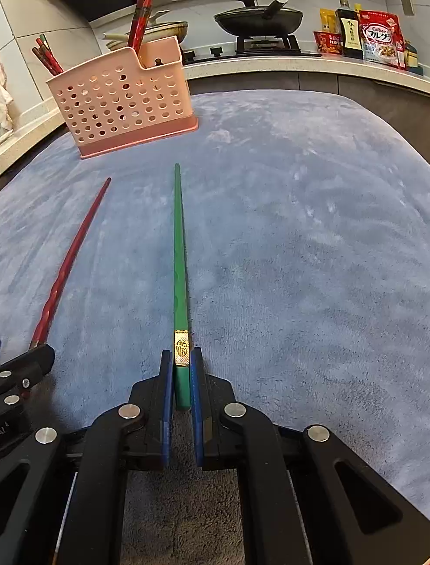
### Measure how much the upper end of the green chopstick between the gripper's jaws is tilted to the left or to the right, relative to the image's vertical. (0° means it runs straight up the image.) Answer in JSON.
{"direction": "left", "degrees": 1}

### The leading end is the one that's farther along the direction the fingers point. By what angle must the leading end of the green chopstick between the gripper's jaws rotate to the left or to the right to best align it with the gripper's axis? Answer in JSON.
{"turn": "right", "degrees": 2}

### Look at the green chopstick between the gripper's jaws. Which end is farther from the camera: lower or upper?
The upper end

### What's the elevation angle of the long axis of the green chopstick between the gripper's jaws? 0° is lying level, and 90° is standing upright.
2°

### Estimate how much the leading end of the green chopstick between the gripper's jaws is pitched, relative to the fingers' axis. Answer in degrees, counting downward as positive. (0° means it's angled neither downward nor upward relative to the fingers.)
-36

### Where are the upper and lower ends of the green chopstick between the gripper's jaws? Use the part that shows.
177,163 and 183,409

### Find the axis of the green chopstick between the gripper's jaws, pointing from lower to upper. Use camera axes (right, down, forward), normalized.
[-0.10, -0.75, 0.65]

